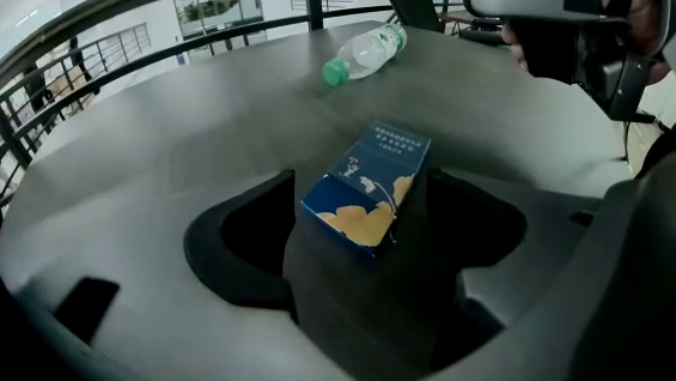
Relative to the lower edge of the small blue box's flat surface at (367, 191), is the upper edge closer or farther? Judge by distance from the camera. Farther.
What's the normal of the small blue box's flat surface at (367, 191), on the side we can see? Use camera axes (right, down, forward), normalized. [-0.10, -0.52, -0.85]
